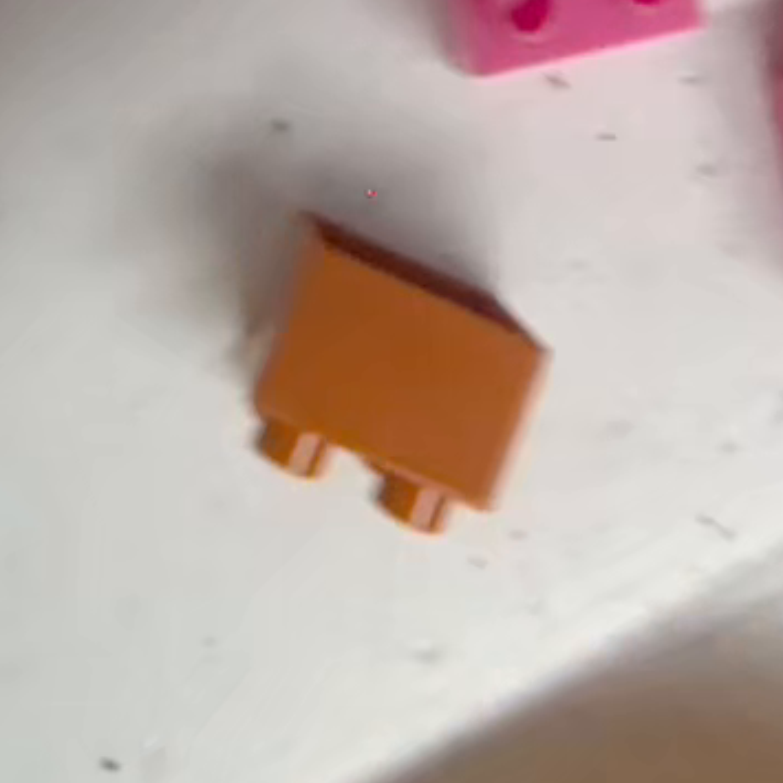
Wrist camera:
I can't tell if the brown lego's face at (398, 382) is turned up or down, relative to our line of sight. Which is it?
down
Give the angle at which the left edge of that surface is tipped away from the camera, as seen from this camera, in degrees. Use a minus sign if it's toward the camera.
-6
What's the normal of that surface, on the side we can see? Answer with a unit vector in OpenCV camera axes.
(0.10, 0.20, -0.98)
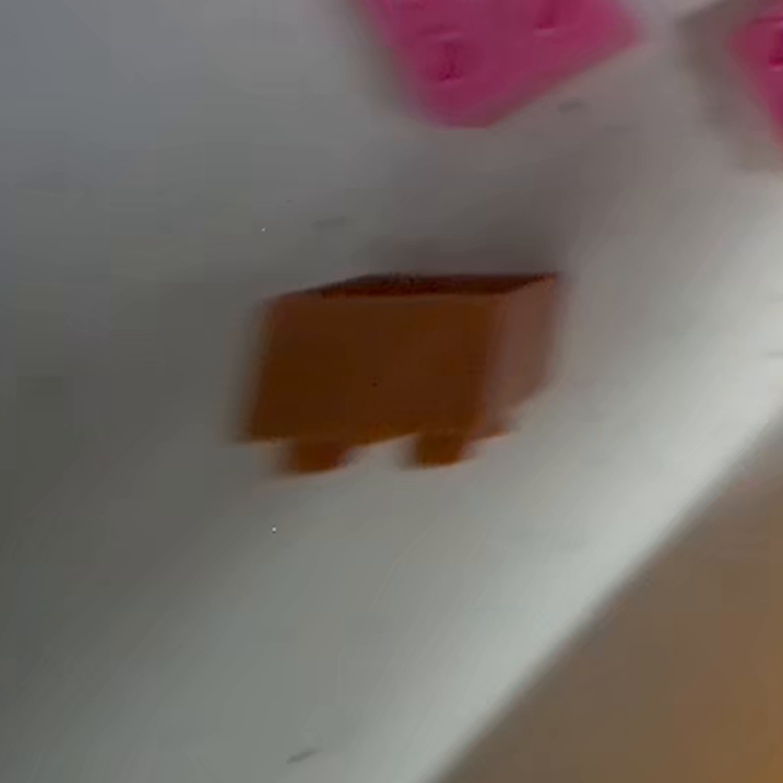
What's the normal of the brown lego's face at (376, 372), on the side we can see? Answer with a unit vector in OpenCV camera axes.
(-0.35, 0.12, -0.93)
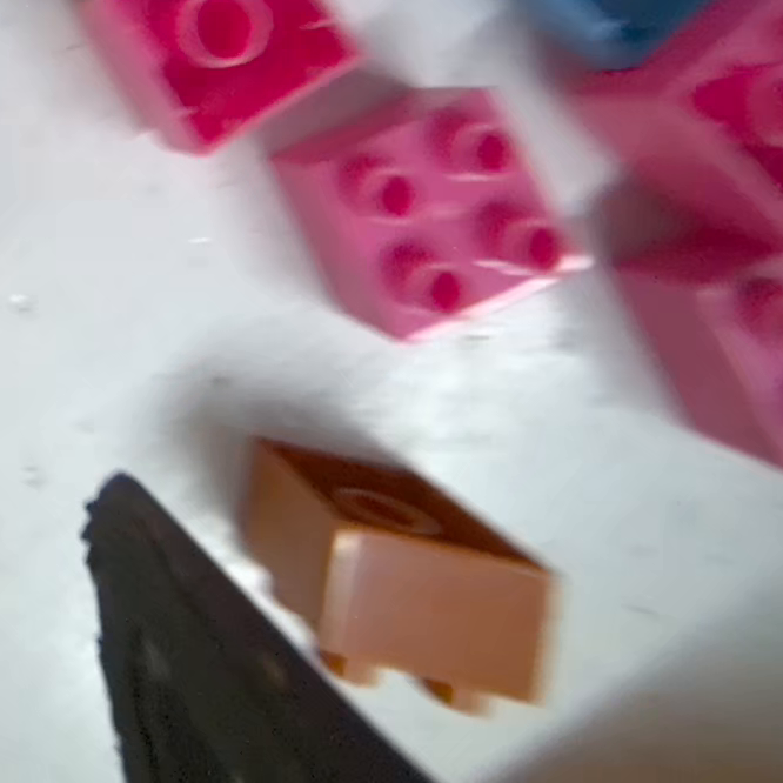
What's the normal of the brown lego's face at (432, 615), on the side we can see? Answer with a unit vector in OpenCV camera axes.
(0.44, 0.29, -0.85)
